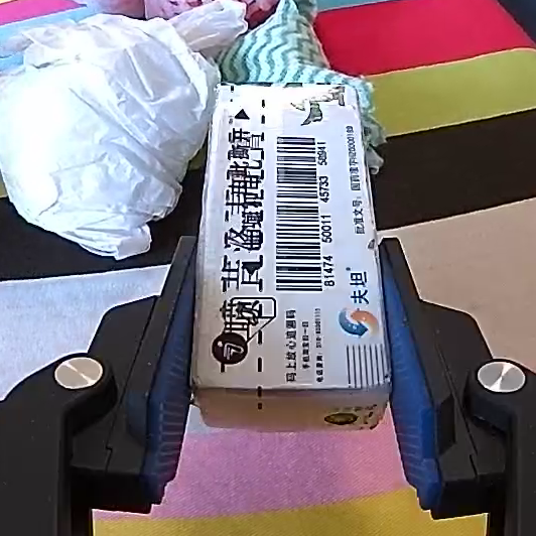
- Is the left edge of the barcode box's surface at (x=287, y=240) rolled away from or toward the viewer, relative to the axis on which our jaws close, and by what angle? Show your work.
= Normal (right, down, forward): [-0.02, -0.50, -0.87]
Line between the fingertips: [1.00, 0.01, -0.02]
Result: 0°
